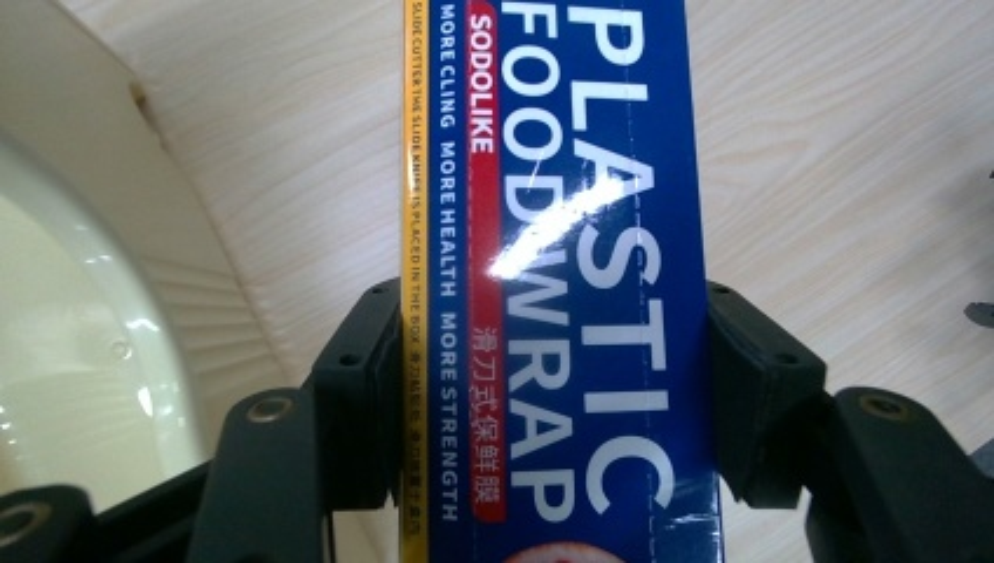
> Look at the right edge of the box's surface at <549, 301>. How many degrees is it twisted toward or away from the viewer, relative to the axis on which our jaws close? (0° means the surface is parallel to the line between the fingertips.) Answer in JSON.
{"direction": "away", "degrees": 5}
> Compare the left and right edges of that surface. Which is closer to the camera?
Left
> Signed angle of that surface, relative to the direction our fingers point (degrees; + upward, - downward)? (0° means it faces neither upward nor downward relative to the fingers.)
28
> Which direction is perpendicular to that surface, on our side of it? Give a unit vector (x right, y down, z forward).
x=0.08, y=-0.16, z=-0.98
